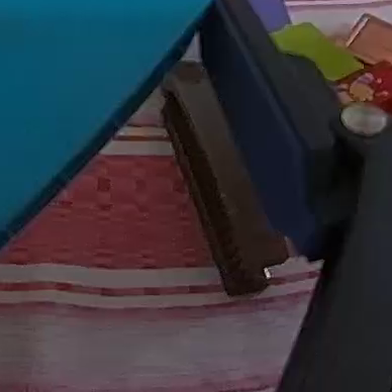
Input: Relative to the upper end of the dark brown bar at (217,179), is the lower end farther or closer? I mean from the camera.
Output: closer
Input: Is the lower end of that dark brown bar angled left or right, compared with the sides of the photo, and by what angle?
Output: right by 20°
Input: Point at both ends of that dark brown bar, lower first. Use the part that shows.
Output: (258,292) and (174,64)
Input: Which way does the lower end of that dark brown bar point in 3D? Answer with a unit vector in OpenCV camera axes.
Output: (0.29, 0.83, -0.49)
